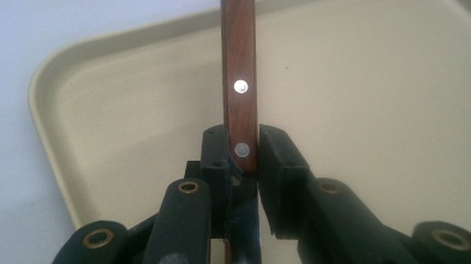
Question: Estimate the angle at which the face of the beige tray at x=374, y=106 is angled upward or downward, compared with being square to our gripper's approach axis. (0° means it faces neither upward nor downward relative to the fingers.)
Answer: 40 degrees up

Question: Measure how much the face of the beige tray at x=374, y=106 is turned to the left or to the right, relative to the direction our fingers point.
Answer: 15 degrees right

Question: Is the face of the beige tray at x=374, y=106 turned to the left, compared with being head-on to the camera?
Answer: No

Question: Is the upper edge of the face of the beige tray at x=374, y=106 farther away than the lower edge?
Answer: Yes

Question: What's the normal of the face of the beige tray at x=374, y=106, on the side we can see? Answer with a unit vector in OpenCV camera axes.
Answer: x=0.27, y=-0.42, z=-0.87

